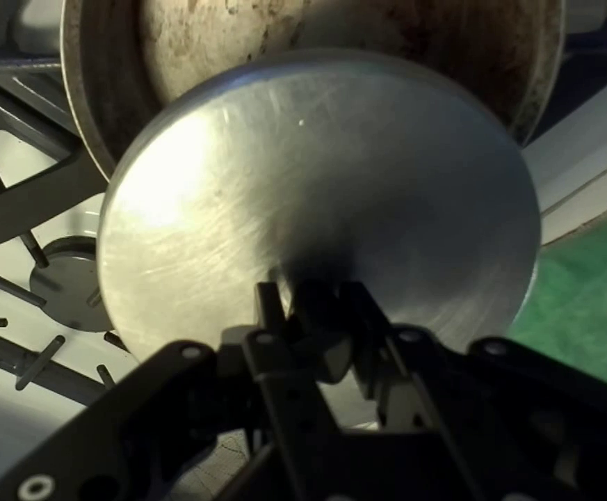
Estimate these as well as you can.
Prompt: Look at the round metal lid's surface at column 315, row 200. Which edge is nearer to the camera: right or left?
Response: Left.

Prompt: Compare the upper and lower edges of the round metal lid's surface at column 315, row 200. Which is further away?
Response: Lower.

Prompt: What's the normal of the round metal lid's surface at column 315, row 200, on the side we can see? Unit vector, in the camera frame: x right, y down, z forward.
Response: [0.12, 0.53, -0.84]

